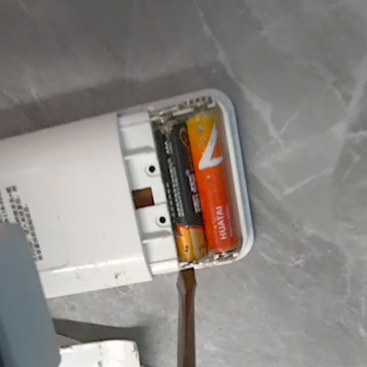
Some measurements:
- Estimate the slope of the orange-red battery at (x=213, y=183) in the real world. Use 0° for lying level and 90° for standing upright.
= 0 degrees
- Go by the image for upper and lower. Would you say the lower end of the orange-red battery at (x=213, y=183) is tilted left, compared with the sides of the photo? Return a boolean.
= false
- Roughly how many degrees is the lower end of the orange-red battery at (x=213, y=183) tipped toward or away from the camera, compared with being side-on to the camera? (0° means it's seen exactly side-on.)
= 3 degrees away from the camera
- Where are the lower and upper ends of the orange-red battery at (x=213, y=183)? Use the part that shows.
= (x=225, y=253) and (x=200, y=109)
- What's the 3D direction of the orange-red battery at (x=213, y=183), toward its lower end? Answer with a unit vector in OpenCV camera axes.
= (0.20, 0.98, 0.04)
